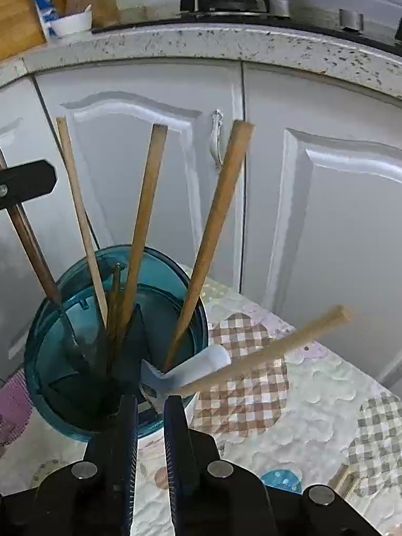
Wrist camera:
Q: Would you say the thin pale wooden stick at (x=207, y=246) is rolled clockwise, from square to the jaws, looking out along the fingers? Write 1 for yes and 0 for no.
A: 1
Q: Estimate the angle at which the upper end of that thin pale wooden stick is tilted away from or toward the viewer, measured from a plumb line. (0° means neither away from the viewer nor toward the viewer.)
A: away by 11 deg
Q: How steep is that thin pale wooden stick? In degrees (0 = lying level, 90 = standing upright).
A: 69 deg
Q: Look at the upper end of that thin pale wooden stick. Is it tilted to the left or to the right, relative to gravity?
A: right
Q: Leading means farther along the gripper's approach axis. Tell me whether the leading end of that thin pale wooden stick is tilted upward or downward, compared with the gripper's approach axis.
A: down
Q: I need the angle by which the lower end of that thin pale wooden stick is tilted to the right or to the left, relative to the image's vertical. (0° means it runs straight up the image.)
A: left by 18 deg
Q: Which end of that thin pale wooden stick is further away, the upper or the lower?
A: lower
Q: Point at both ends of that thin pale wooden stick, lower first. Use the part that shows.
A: (x=165, y=372) and (x=245, y=121)
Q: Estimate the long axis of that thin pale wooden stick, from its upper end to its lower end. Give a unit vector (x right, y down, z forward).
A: x=-0.26, y=0.79, z=0.55
